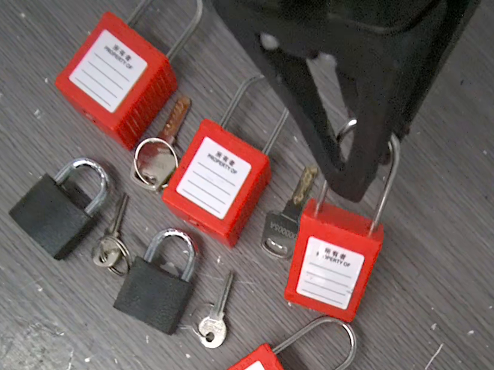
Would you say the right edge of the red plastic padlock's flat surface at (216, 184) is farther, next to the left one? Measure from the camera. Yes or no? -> no
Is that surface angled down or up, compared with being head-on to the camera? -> up
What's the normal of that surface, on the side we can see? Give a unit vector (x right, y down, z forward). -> x=-0.11, y=-0.41, z=-0.90
